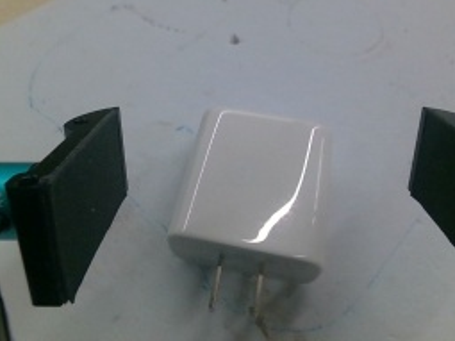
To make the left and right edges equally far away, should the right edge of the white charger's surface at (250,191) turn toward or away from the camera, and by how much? turn it 4 degrees toward the camera
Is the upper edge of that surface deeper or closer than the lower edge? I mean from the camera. deeper
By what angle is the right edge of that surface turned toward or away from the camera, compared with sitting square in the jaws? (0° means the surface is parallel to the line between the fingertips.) 1 degree away from the camera
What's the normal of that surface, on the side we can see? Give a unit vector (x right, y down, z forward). x=0.00, y=-0.47, z=-0.88
